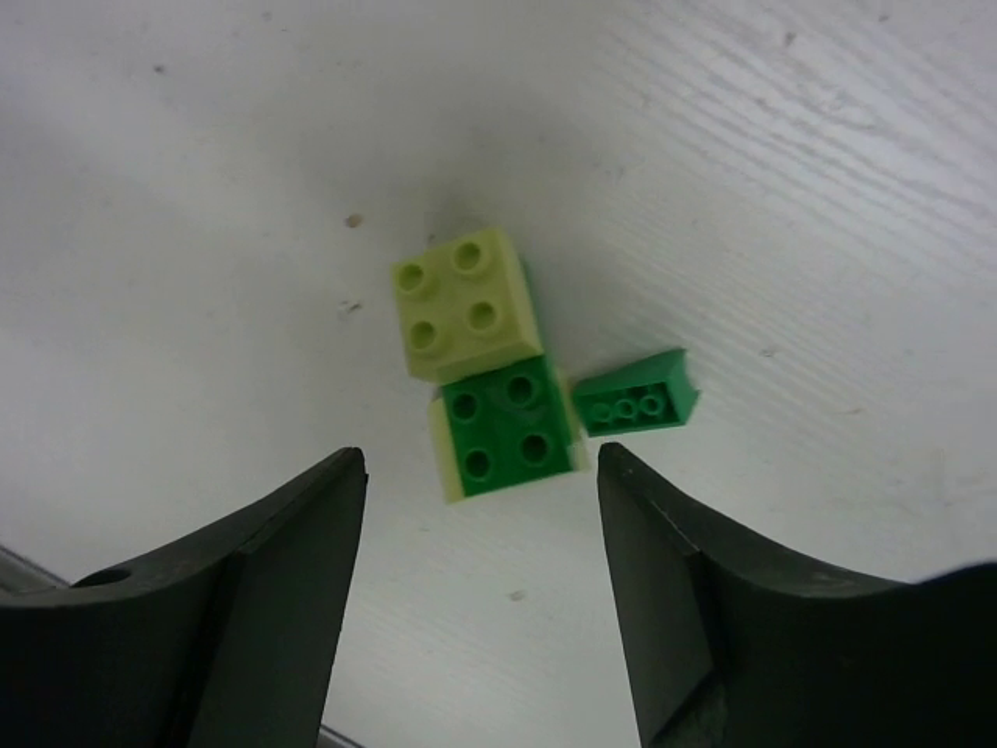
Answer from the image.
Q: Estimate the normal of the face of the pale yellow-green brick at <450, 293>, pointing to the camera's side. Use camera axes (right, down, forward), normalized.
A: (-0.25, -0.05, -0.97)
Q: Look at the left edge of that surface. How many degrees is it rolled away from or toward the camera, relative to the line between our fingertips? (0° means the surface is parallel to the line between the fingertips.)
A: Away by 14°.
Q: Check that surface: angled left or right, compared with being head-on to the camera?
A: Left.
